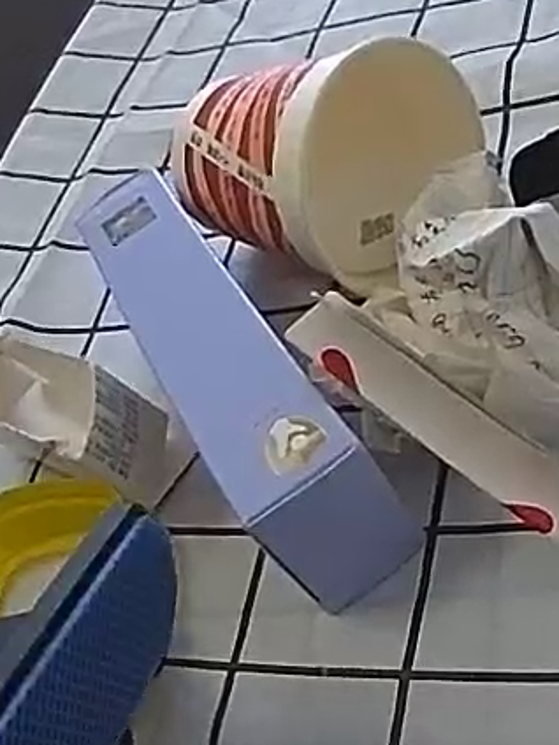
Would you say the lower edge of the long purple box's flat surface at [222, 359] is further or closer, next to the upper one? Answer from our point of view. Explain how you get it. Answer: Normal (right, down, forward): [-0.45, -0.60, -0.67]
Result: closer
